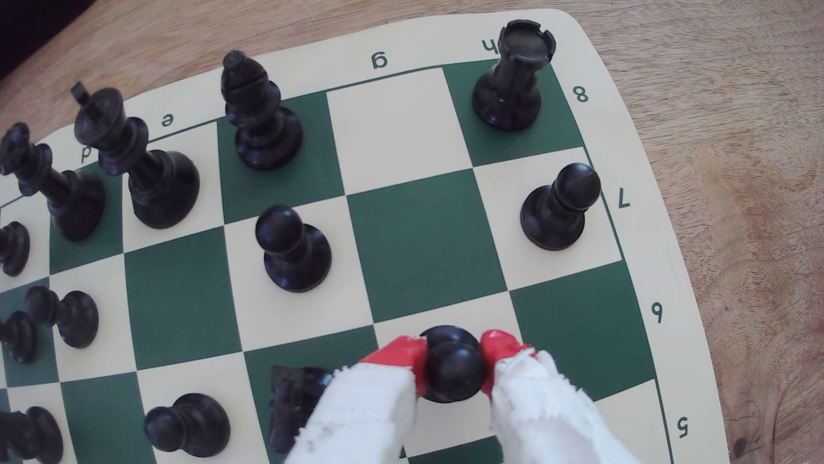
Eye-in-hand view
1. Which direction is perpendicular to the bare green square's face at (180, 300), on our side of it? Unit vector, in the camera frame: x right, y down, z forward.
(0.02, -0.30, -0.95)
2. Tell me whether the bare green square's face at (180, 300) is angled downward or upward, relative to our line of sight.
up
